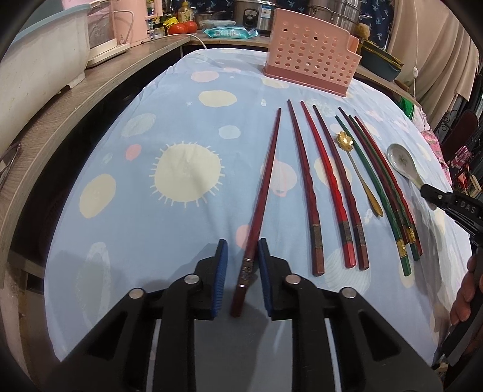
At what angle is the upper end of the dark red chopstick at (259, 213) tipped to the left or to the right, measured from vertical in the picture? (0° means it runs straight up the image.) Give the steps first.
Ends: upper (279, 108); lower (234, 316)
Result: 12 degrees to the right.
